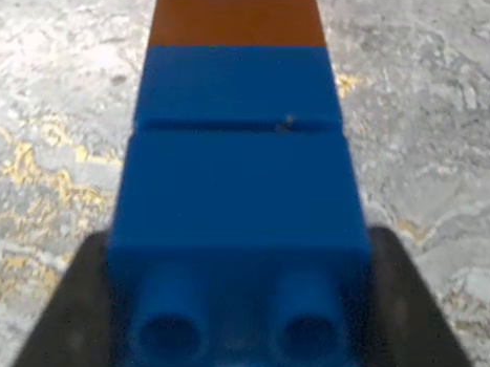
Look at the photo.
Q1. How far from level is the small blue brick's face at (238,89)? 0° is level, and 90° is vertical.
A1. 89°

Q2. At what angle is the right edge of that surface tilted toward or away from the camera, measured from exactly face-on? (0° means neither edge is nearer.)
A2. away by 1°

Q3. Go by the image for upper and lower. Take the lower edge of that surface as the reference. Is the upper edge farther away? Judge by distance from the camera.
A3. yep

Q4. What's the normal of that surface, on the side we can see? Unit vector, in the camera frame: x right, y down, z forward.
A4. (0.02, -0.76, -0.65)

